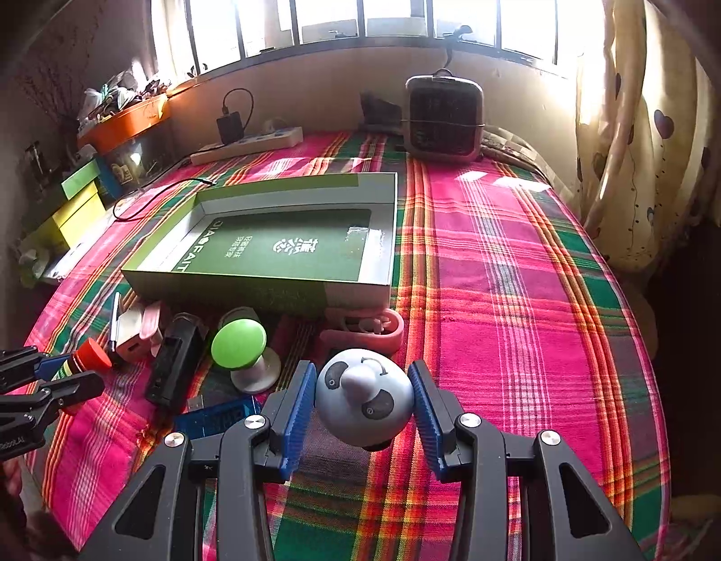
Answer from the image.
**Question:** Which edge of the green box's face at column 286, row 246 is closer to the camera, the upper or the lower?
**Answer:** lower

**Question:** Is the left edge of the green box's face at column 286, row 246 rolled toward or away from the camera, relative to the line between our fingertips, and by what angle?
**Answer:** away by 4 degrees

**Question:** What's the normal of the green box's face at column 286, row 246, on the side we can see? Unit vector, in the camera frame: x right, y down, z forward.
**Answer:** (-0.07, -0.70, -0.71)

